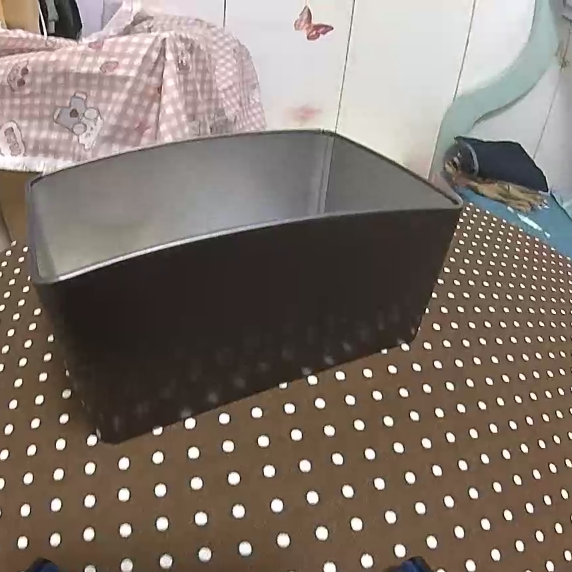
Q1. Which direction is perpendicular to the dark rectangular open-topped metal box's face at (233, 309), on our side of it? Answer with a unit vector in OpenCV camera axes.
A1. (0.48, 0.55, -0.68)

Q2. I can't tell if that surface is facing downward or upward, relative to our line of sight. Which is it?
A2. down

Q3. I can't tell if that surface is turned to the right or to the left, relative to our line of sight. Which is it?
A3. right

